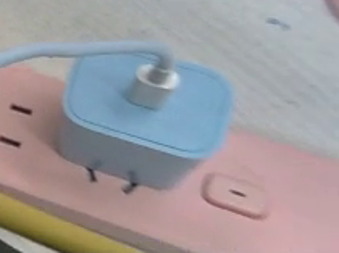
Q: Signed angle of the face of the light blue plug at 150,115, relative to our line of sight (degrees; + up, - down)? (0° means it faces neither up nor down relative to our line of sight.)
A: 15
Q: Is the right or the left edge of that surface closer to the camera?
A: left
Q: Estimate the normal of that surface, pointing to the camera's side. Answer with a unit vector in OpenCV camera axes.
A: [0.19, -0.24, -0.95]
